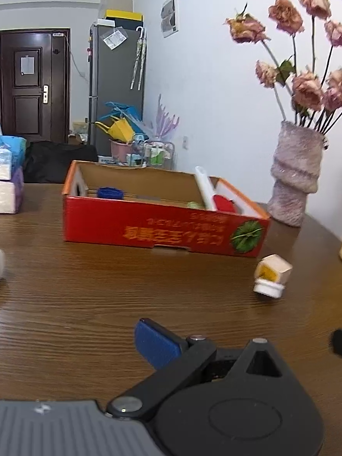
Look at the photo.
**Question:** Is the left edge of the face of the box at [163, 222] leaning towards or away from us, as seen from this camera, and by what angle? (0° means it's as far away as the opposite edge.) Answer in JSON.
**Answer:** {"direction": "towards", "degrees": 13}

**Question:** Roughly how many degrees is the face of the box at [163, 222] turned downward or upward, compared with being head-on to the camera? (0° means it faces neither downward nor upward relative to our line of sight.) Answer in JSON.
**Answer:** {"direction": "down", "degrees": 28}

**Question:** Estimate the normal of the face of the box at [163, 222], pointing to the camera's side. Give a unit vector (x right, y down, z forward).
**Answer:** x=0.22, y=0.47, z=-0.86

